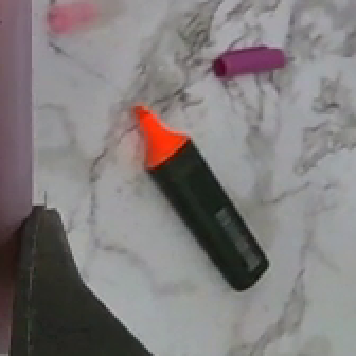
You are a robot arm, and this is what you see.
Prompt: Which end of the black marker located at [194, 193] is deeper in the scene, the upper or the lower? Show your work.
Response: Ends: lower [254, 283]; upper [137, 106]
Axis, upper to lower (right, down, forward): (0.54, 0.82, 0.19)
Result: lower

